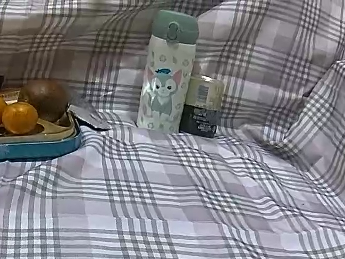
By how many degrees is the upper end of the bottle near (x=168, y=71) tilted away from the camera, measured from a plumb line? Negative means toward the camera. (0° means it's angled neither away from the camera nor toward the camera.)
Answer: -3
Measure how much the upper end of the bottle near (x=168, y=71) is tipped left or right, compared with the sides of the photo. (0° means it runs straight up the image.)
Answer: Right by 11°.
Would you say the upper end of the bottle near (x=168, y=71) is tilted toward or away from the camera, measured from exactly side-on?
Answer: Toward.
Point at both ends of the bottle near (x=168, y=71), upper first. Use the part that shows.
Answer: (x=179, y=12) and (x=156, y=130)
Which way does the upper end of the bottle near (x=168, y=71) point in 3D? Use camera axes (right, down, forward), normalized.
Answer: [0.22, -0.90, -0.38]
